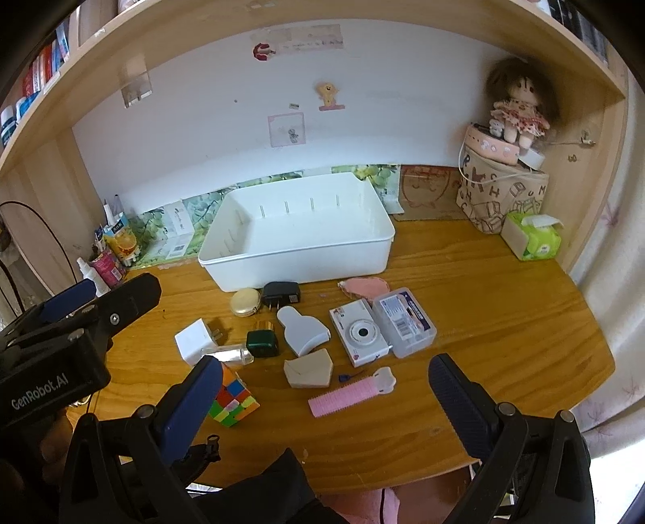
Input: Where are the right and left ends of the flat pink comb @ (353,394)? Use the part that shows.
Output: (395,376) and (310,409)
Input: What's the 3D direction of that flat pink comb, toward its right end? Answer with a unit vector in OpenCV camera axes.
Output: [0.94, -0.32, 0.14]
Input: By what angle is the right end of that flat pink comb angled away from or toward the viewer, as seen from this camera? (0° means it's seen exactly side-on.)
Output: 4° away.
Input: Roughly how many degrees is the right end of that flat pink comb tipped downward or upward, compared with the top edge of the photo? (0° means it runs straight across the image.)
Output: 22° up.
